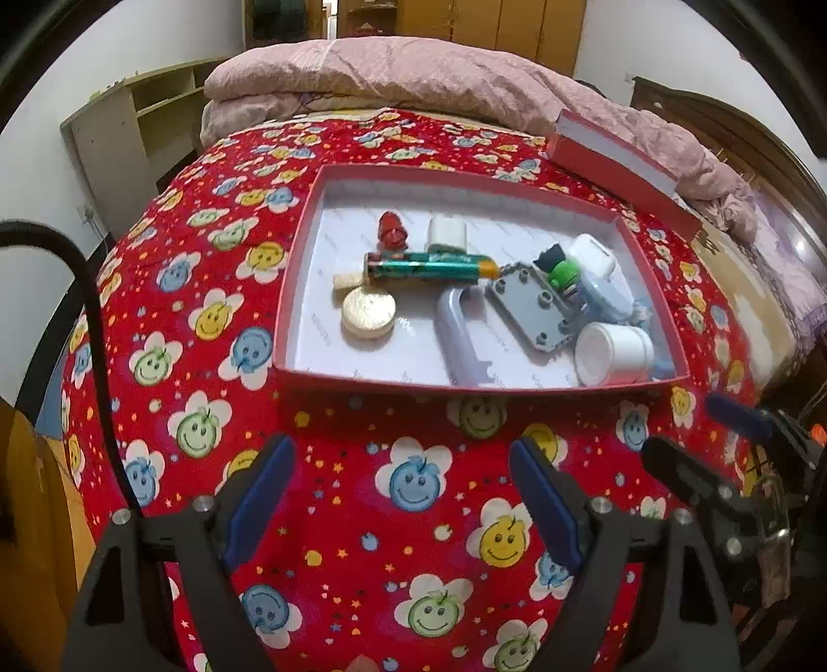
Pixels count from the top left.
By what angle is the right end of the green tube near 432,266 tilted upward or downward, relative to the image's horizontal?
down by 1 degree
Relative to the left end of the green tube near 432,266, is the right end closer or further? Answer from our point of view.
further
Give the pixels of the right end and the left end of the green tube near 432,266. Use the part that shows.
499,269 and 365,266
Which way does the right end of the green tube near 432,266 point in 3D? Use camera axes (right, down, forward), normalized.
[0.99, -0.02, 0.13]
